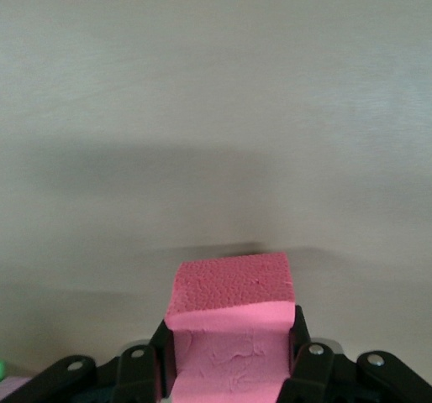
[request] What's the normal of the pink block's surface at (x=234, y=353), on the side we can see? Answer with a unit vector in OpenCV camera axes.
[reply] (-0.08, 0.12, -0.99)
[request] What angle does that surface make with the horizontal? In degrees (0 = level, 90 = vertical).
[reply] 6°
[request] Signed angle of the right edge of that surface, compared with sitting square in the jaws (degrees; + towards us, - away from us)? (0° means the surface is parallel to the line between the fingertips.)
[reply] -2
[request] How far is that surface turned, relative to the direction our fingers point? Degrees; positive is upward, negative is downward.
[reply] -1
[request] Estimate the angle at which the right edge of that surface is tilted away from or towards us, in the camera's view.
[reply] 1° towards
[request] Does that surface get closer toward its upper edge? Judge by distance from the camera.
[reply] yes
